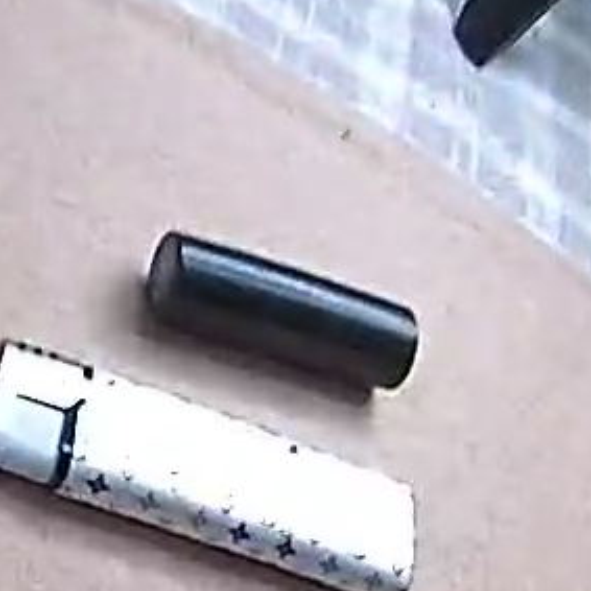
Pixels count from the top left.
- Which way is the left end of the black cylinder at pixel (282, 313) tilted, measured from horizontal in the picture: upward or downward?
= Up.
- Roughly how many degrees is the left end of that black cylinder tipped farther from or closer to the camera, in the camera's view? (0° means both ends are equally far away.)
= 24° closer.
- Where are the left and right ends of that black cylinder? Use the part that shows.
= (147, 273) and (415, 357)
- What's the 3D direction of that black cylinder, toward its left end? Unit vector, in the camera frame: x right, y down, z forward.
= [-0.88, -0.24, -0.41]
